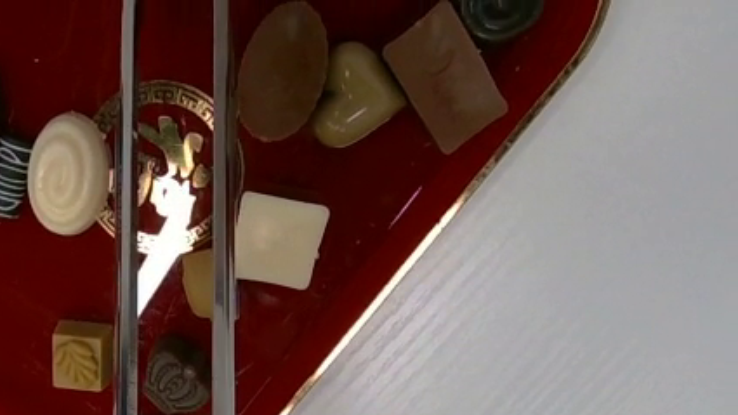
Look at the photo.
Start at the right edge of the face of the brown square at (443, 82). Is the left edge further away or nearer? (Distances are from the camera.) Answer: Nearer.
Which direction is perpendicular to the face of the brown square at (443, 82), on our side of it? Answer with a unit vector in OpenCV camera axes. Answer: [0.11, 0.17, -0.98]
